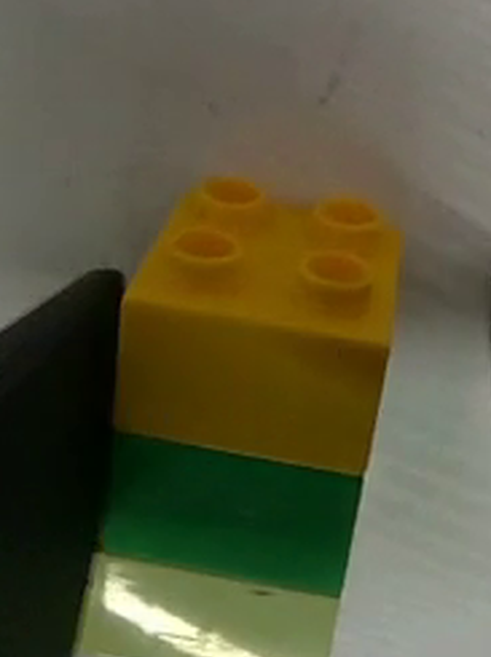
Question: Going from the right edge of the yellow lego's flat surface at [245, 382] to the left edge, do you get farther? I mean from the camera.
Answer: Yep.

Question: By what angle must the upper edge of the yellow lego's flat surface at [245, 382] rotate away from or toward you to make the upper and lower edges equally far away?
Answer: Turn it away from me by 31°.

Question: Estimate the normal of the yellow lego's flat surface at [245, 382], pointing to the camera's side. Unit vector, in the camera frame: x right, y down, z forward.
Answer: [-0.17, 0.47, -0.87]

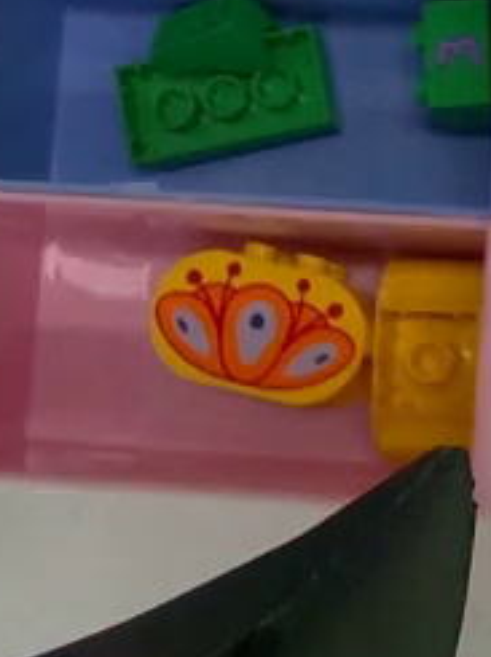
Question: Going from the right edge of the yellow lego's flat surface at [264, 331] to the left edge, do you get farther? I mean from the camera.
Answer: Yep.

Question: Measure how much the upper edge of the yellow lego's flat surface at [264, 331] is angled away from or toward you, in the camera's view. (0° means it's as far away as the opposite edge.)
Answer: Away from me by 4°.

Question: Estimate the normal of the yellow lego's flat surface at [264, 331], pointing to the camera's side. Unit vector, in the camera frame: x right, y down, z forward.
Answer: [-0.40, -0.07, -0.91]

